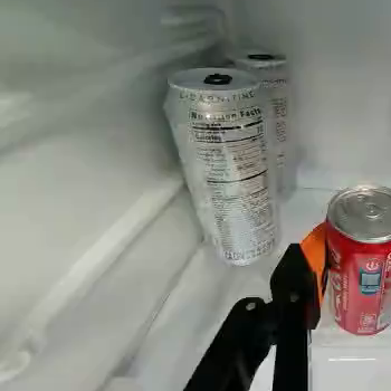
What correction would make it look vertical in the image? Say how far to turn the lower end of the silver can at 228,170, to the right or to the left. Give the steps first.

Ends: lower 247,264; upper 208,68
Result: Turn it left by 11°.

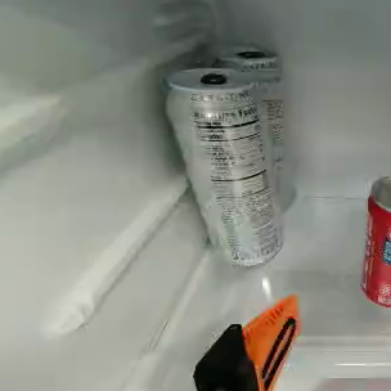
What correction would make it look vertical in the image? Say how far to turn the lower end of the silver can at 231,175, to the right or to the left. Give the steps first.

Ends: lower 254,264; upper 205,68
Result: Turn it left by 14°.

